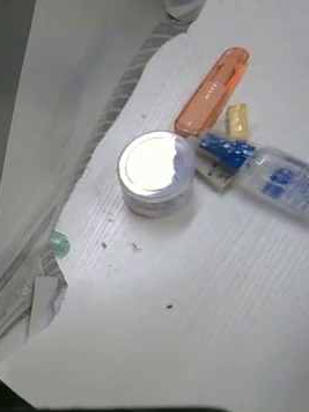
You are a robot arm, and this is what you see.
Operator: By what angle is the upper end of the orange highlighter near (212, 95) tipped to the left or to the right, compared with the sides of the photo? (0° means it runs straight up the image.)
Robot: Right by 33°
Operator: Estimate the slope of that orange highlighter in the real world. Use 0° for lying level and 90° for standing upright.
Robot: 2°
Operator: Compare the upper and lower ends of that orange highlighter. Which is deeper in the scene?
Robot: Upper
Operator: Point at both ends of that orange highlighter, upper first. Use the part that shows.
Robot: (243, 48) and (184, 137)
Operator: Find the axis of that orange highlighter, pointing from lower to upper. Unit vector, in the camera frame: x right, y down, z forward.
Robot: x=0.48, y=-0.82, z=0.30
